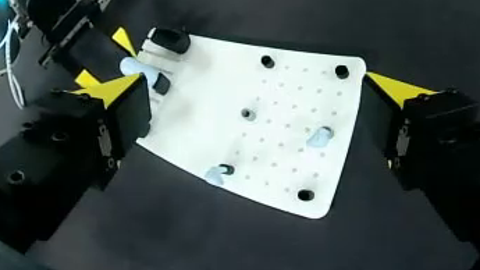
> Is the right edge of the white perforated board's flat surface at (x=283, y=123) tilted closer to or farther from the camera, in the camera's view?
closer
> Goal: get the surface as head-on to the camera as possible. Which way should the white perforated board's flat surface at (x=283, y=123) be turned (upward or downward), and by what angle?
turn it down by 15 degrees
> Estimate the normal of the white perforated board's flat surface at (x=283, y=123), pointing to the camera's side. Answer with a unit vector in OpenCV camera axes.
x=-0.43, y=-0.23, z=-0.88
